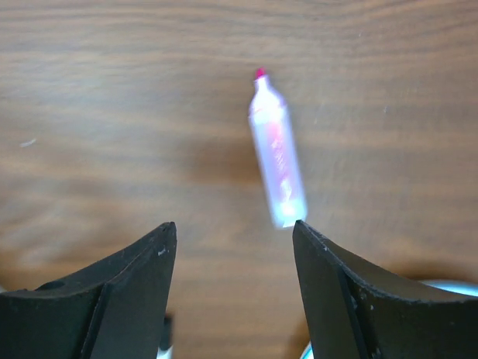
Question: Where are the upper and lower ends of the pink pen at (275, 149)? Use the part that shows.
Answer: (259, 68) and (290, 226)

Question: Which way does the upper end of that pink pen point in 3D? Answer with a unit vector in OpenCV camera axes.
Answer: x=-0.22, y=-0.95, z=-0.22

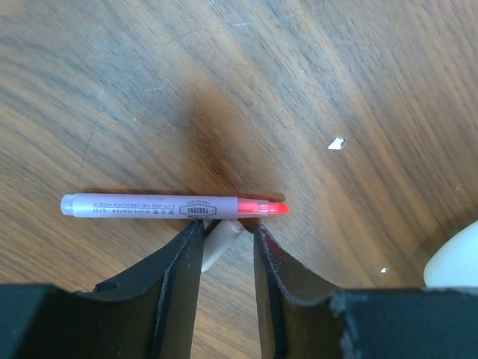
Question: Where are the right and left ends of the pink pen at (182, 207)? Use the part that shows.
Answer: (288, 209) and (60, 205)

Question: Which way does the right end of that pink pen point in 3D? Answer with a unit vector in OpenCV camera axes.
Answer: x=1.00, y=0.03, z=0.09

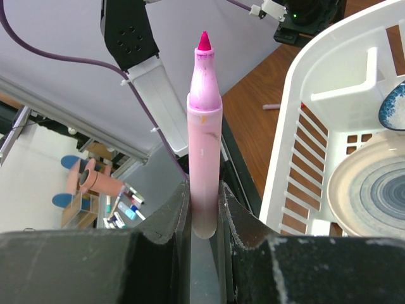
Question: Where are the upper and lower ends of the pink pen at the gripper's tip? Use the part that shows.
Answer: (204, 31) and (205, 238)

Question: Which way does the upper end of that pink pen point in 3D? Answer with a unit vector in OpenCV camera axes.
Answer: x=-0.01, y=-0.85, z=-0.52

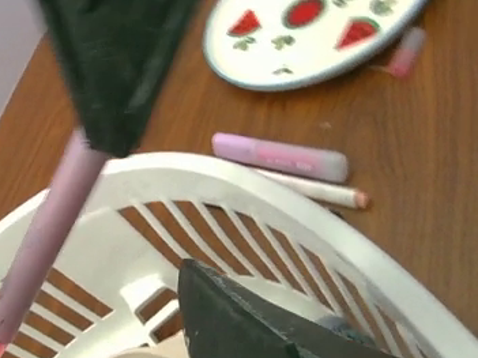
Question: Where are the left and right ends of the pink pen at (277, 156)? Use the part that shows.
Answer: (211, 143) and (348, 171)

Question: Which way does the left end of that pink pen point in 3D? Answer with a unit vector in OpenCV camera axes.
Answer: x=-0.81, y=-0.22, z=0.55

